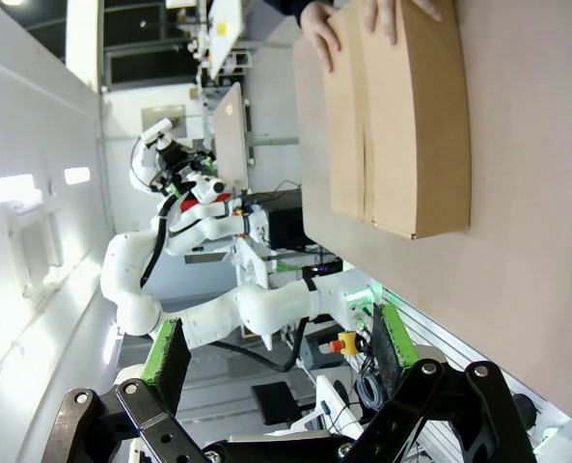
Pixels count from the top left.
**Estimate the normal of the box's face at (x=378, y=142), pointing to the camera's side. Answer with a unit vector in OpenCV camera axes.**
[-0.95, 0.12, -0.29]

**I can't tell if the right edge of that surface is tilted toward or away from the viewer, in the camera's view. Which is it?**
Toward the viewer

